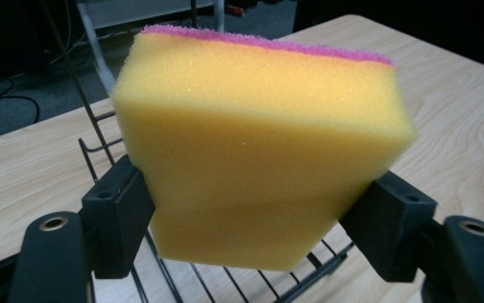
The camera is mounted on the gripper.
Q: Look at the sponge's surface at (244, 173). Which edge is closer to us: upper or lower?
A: Upper.
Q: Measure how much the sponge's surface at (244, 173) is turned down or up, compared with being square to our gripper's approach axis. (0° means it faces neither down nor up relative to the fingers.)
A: 34 degrees down.
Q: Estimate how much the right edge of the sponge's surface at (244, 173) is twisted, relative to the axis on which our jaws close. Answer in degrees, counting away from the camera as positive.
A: -5
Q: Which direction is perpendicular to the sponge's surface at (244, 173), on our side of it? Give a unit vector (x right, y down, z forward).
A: [-0.03, 0.78, -0.63]
